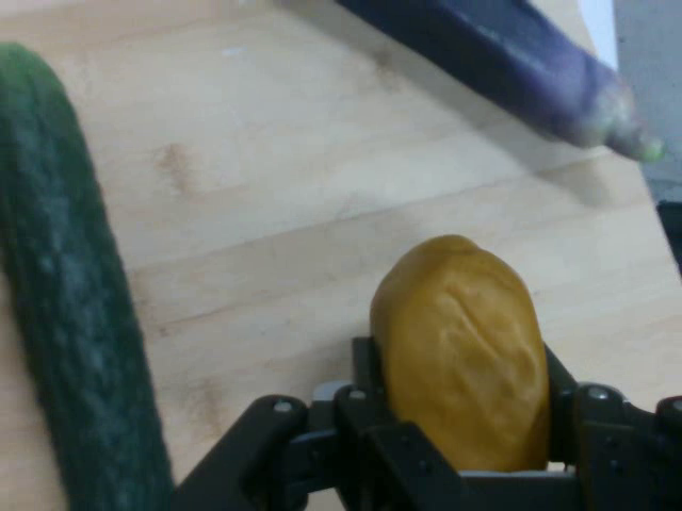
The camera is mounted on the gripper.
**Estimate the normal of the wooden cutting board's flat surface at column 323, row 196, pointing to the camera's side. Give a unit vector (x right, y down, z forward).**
(0.07, -0.19, -0.98)

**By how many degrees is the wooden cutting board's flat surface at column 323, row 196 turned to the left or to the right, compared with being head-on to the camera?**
3 deg to the right

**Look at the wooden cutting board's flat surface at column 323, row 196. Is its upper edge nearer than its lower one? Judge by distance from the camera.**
No

